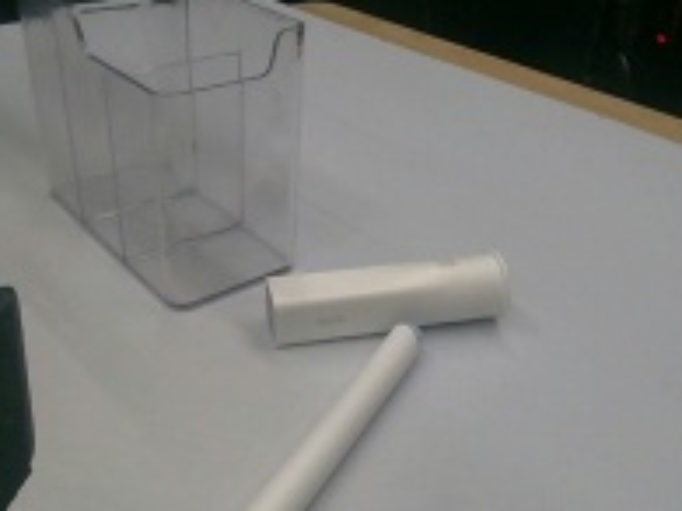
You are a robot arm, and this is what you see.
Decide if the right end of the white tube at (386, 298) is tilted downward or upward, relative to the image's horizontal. Up
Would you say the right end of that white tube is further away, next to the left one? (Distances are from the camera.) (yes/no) Yes
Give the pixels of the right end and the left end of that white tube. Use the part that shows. (507, 281) and (269, 315)
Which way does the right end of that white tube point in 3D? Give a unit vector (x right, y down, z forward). (0.97, -0.13, 0.21)
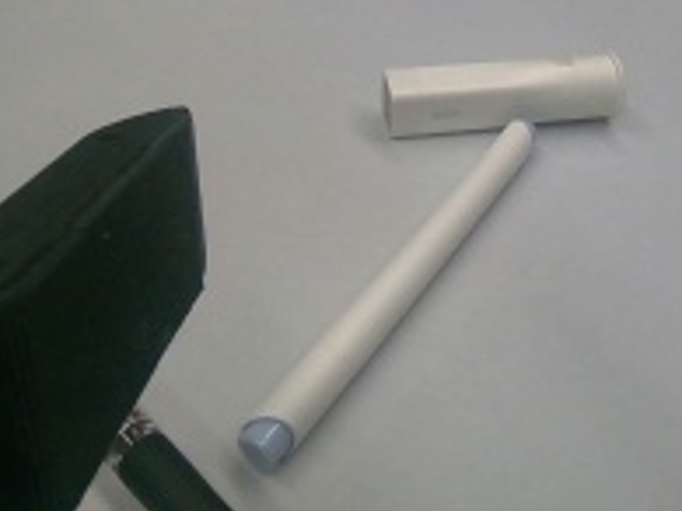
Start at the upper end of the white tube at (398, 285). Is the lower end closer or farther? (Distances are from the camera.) Closer
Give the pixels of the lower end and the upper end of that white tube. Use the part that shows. (248, 458) and (532, 129)
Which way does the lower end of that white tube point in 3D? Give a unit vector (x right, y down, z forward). (-0.58, 0.57, -0.58)
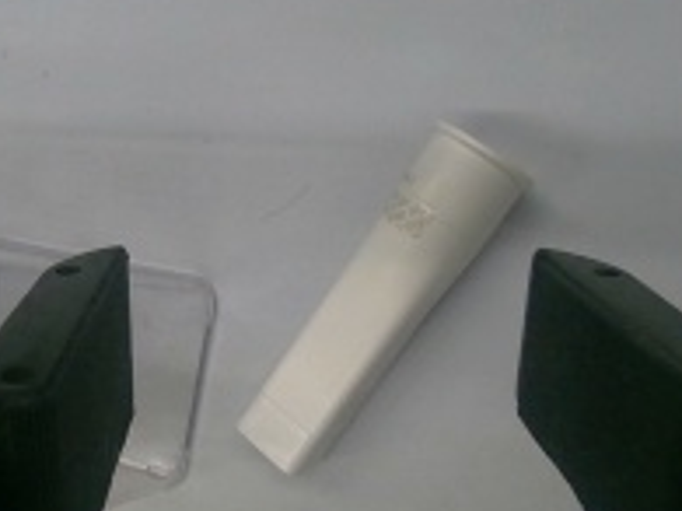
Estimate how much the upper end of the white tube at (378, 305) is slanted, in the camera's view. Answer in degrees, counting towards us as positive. 9
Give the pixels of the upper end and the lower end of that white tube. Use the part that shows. (490, 148) and (268, 458)
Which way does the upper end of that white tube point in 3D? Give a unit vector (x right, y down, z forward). (0.56, -0.82, -0.13)
